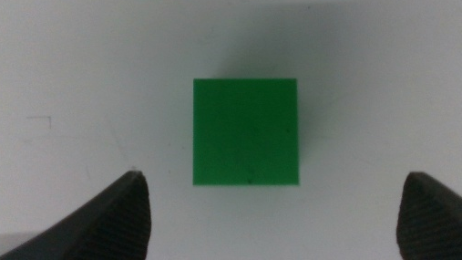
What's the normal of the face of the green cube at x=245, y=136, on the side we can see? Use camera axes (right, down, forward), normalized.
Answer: [-0.02, -0.04, -1.00]
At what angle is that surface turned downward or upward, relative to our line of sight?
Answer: 2° up
